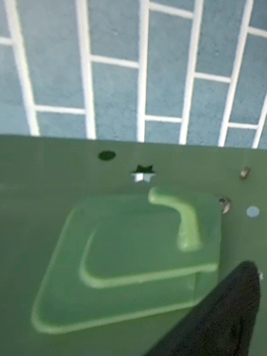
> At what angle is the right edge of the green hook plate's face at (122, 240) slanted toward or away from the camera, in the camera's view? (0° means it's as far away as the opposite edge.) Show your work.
Normal (right, down, forward): (-0.04, -0.64, -0.76)
Result: 5 degrees toward.
